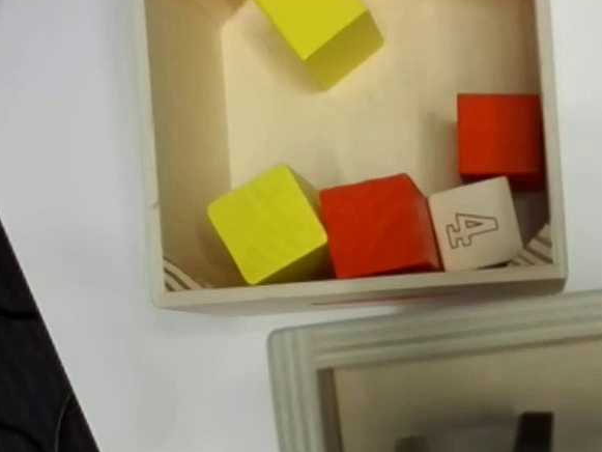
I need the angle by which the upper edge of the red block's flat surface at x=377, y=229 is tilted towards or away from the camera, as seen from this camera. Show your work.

Normal (right, down, forward): x=-0.31, y=-0.13, z=-0.94
Result: 8° away from the camera.

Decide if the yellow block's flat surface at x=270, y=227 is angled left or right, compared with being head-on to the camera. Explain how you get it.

Normal (right, down, forward): x=-0.33, y=-0.13, z=-0.94
Result: Left.

